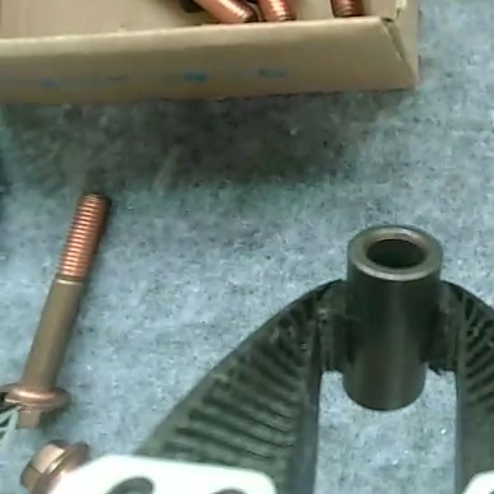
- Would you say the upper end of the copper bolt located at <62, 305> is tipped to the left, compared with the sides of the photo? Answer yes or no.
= no
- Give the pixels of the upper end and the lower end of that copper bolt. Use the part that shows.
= <97, 194> and <25, 427>
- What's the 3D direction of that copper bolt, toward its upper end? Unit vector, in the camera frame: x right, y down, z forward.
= (0.25, -0.97, -0.02)
